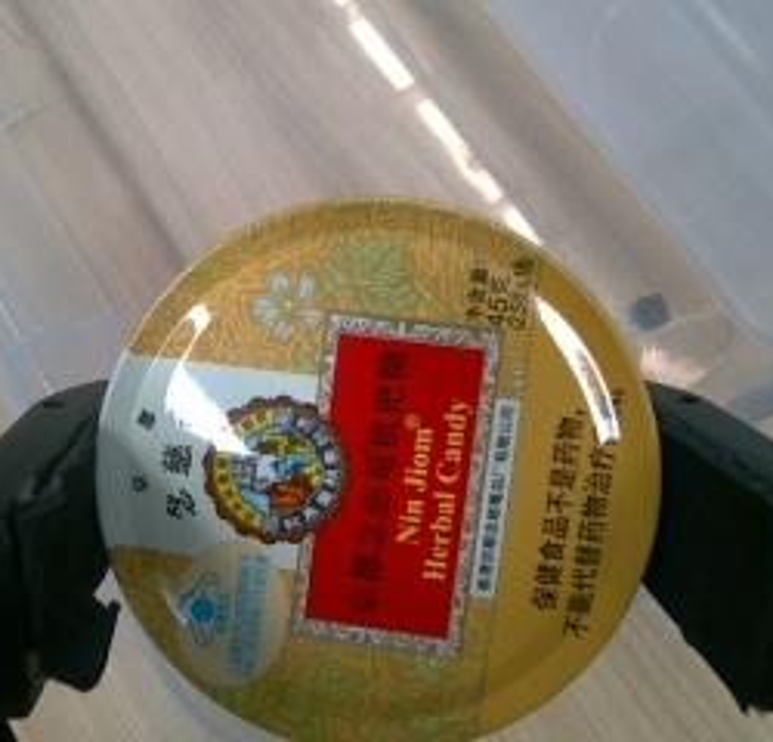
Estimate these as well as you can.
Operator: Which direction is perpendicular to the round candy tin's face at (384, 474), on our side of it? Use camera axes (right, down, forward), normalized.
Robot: x=0.03, y=0.02, z=-1.00
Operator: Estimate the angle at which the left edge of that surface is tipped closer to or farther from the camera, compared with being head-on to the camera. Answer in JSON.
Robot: {"direction": "closer", "degrees": 2}
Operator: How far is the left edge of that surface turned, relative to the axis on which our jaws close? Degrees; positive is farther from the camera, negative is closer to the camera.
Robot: 6
